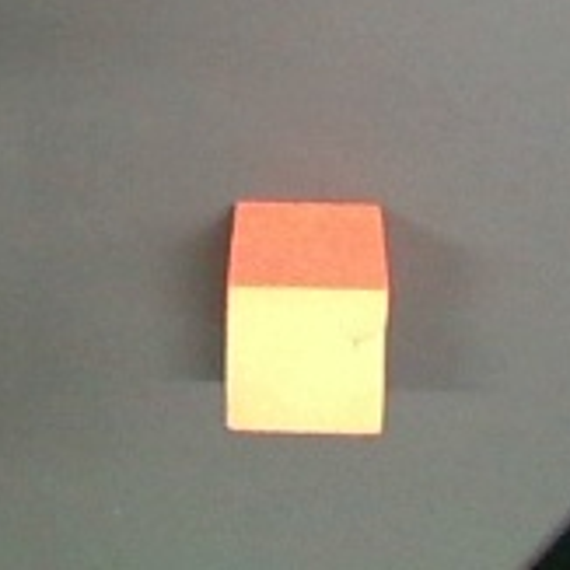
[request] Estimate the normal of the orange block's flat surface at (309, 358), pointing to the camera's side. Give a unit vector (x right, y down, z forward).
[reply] x=-0.01, y=0.55, z=-0.84
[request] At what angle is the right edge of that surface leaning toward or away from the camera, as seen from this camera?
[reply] 1 degree away from the camera.
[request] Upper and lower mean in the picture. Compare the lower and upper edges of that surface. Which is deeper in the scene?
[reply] The lower edge.
